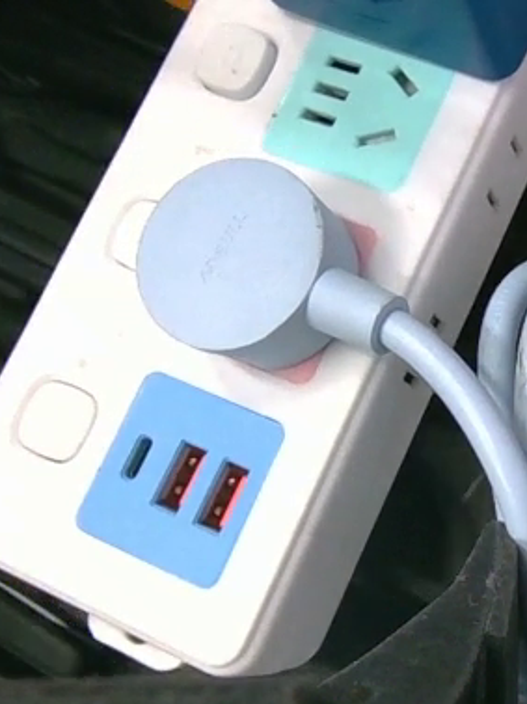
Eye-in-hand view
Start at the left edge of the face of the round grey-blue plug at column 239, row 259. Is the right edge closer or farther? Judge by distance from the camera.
Closer.
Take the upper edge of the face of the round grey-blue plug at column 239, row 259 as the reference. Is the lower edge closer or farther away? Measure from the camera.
Closer.
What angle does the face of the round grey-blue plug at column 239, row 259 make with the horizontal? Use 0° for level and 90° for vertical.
3 degrees.
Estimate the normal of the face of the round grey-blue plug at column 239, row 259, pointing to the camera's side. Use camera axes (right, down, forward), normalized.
[-0.50, -0.22, -0.84]
